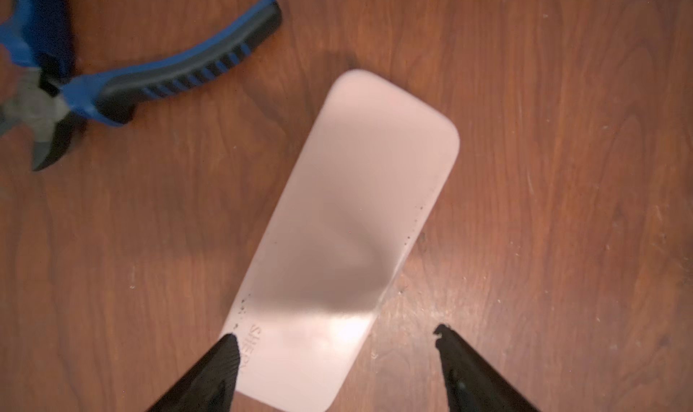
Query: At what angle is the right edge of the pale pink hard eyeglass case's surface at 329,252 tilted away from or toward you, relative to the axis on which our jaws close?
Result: away by 4 degrees
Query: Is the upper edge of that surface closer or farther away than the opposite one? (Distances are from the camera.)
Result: closer
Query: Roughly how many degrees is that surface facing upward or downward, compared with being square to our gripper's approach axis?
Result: up by 21 degrees
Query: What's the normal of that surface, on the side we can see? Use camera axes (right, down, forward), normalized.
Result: (0.08, 0.13, -0.99)
